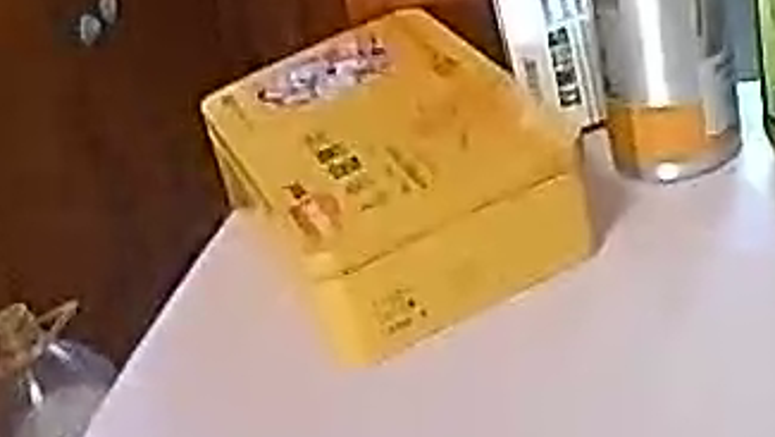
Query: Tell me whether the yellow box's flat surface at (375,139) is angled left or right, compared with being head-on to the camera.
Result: Left
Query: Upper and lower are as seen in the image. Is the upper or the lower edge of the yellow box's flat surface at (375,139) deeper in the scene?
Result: Upper
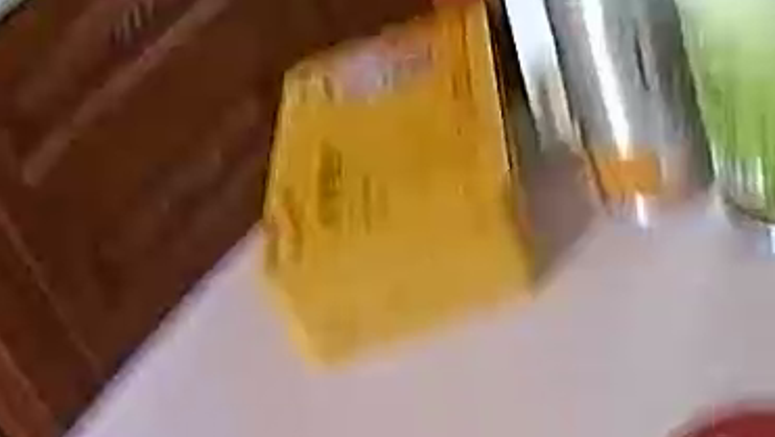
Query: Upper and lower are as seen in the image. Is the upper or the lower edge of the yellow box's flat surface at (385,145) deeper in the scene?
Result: Upper
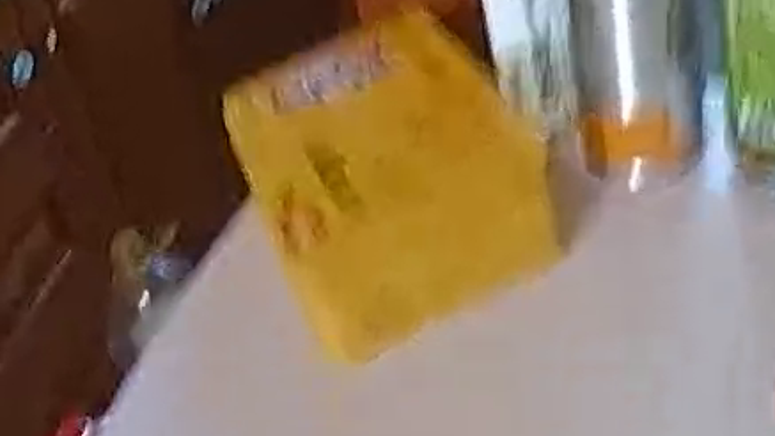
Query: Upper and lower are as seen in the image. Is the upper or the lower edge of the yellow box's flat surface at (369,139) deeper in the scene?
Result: Upper
